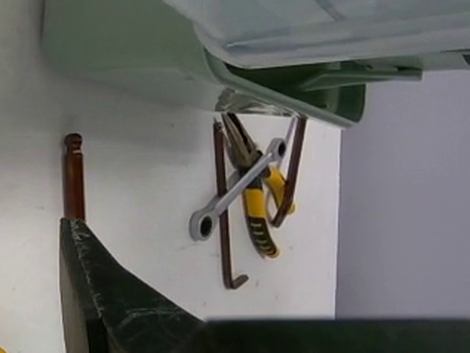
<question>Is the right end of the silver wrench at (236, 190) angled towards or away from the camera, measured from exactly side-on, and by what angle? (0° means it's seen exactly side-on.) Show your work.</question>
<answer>Ends: right (284, 142); left (189, 235)
Axis, left to right (right, down, forward): (0.49, -0.49, 0.72)
Result: Away by 46°</answer>
